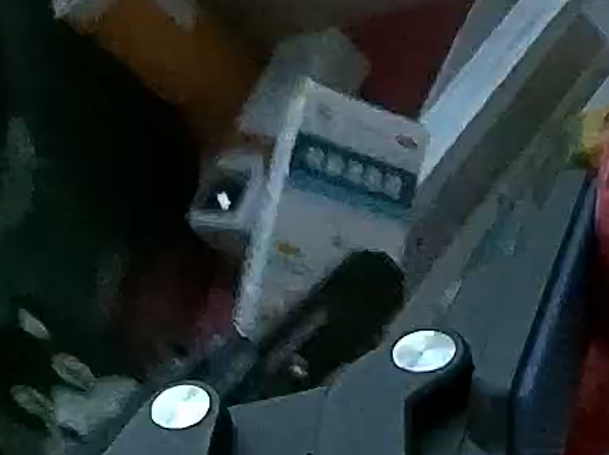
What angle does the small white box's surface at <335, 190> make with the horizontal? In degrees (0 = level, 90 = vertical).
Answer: 71°
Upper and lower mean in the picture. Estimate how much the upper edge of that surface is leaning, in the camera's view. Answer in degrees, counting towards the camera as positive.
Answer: 2
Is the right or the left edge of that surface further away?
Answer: Right
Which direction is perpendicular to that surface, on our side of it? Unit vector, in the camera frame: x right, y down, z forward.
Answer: [0.18, 0.08, -0.98]
